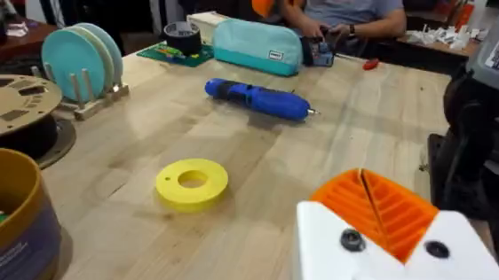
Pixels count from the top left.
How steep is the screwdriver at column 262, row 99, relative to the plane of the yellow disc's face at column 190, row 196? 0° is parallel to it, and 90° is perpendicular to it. 1°
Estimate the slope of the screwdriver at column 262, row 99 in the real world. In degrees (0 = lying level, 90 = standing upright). 1°
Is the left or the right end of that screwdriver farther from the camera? The left end
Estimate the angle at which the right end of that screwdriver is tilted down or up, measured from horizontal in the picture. 15° down
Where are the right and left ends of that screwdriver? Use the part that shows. column 317, row 114 and column 205, row 84
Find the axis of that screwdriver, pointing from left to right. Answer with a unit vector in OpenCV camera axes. (0.88, 0.27, -0.40)
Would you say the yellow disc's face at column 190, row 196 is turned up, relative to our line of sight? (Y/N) Y
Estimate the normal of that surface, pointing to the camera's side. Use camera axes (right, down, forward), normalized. (0.03, -0.84, -0.54)
